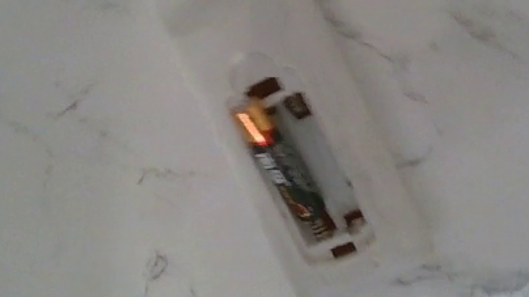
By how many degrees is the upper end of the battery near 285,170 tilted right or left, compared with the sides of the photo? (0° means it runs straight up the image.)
left by 33°
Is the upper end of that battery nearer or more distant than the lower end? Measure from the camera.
nearer
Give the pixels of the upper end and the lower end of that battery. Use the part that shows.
242,103 and 329,238
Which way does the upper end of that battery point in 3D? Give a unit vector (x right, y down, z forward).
(-0.54, -0.83, -0.15)
